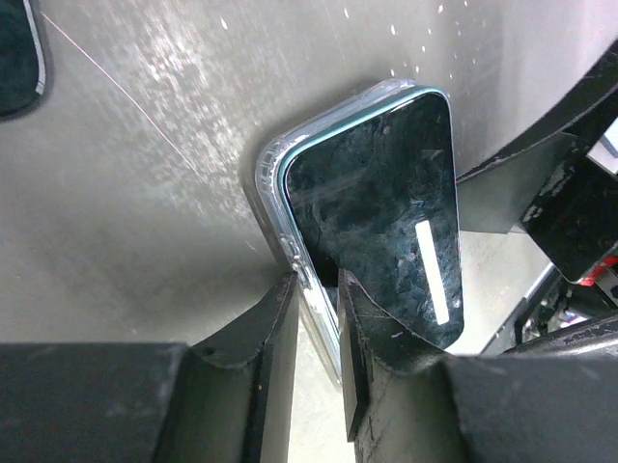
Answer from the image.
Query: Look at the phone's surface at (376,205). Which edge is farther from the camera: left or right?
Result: The right edge
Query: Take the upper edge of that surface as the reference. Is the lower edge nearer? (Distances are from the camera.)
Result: No
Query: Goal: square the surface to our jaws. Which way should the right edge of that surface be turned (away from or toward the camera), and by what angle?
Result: Turn it toward the camera by 29°
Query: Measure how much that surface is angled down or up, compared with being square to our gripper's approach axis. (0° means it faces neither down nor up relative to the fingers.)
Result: Up by 24°
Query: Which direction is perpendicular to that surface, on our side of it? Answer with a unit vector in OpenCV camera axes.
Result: [0.47, 0.38, -0.80]
